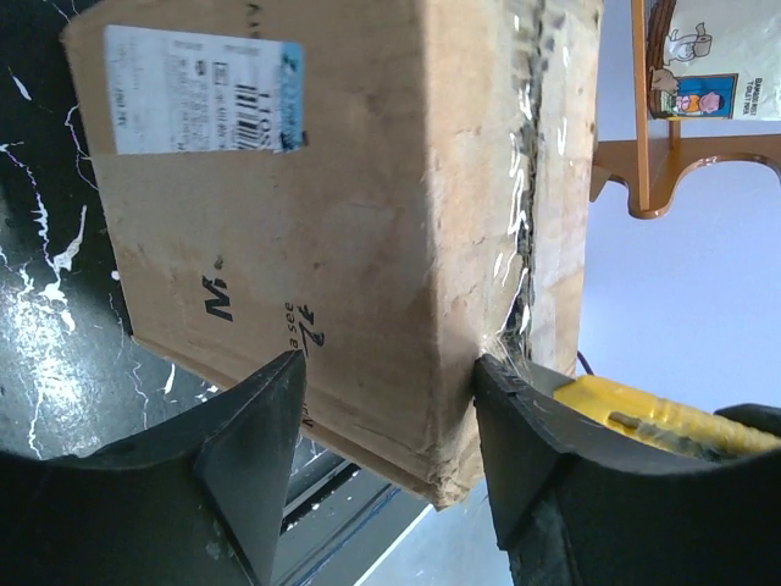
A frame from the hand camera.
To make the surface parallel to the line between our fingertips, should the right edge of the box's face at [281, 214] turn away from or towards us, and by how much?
Turn it away from us by 40 degrees
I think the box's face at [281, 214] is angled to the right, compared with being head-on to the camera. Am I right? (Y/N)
N
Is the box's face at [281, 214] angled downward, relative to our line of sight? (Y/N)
Y
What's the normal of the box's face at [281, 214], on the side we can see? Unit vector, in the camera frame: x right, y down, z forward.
[-0.64, 0.26, -0.72]
